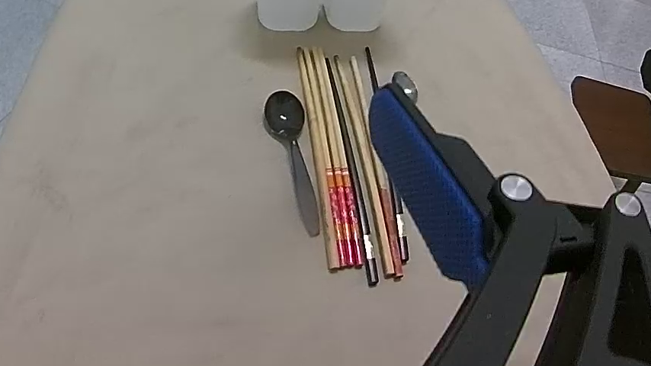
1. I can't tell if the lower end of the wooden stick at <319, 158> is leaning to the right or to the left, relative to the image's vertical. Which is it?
To the right.
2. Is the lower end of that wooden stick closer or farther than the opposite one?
Closer.
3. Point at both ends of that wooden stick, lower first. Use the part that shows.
<333, 269> and <301, 47>
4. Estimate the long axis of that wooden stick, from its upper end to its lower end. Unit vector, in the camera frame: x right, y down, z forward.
x=0.14, y=0.86, z=-0.49
